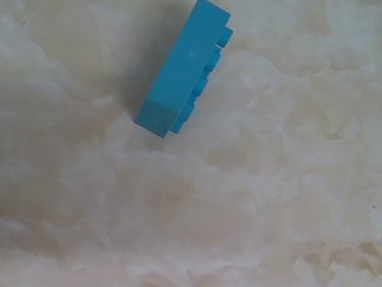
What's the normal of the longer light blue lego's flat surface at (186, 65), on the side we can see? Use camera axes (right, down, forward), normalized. [0.29, -0.36, -0.89]
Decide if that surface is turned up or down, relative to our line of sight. up
